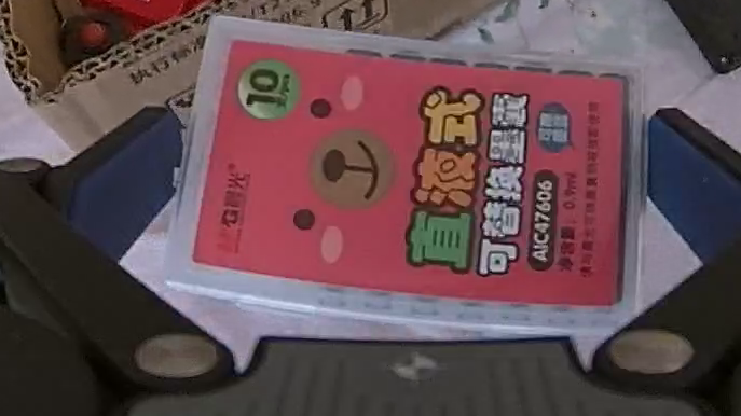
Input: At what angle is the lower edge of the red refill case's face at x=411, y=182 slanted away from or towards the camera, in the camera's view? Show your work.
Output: Normal (right, down, forward): (-0.04, -0.17, -0.98)
Result: towards by 12°
